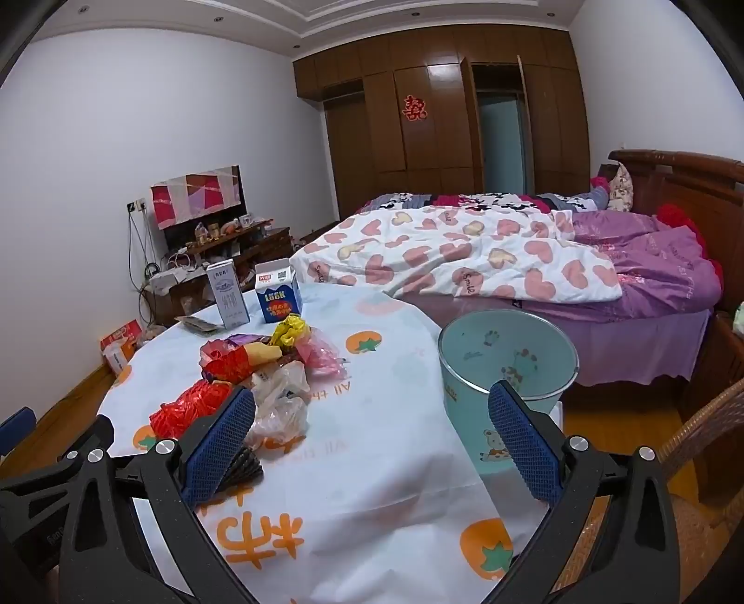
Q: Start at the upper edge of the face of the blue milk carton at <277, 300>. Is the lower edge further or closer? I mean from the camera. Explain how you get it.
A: Normal (right, down, forward): [0.19, 0.39, -0.90]
Result: further
